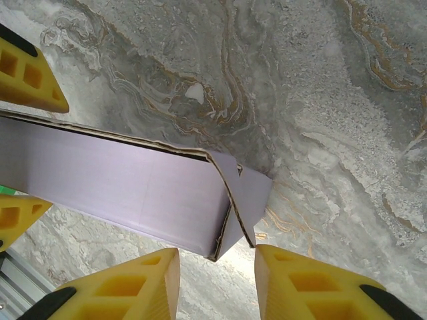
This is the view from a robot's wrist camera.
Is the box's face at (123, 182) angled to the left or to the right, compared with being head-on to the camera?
left
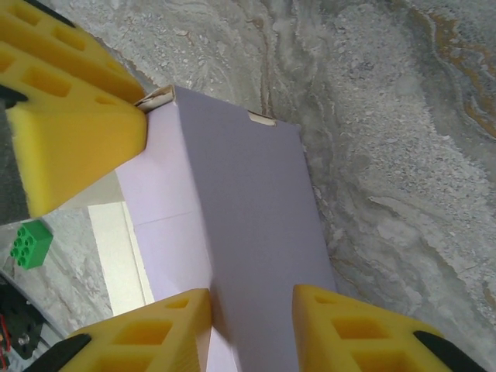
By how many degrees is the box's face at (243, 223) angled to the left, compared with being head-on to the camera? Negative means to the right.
-61
